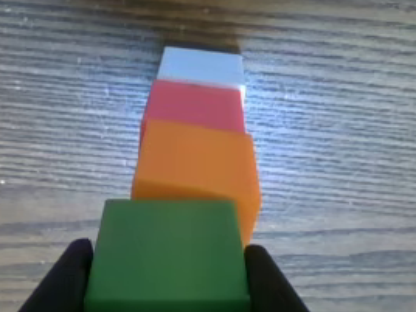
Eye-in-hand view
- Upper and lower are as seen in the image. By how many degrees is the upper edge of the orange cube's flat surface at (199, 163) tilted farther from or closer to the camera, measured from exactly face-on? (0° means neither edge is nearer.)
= Farther by 46 degrees
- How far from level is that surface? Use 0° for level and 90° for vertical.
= 77 degrees
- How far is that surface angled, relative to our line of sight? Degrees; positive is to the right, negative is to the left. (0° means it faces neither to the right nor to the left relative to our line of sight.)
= 9
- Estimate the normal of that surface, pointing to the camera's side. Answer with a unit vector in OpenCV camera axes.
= (0.12, -0.73, -0.67)
